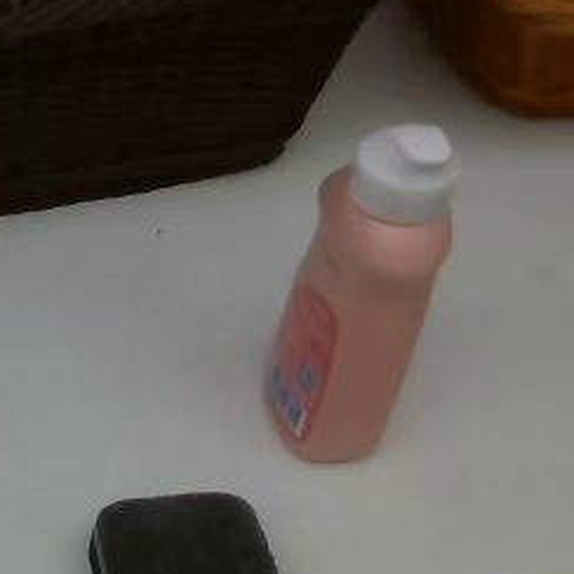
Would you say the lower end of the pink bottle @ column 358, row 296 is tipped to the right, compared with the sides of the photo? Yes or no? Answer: no
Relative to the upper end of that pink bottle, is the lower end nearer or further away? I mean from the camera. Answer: further away
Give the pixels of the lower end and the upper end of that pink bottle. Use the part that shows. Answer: column 314, row 460 and column 406, row 123
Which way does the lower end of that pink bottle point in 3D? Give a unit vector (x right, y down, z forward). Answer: [-0.14, 0.75, 0.65]
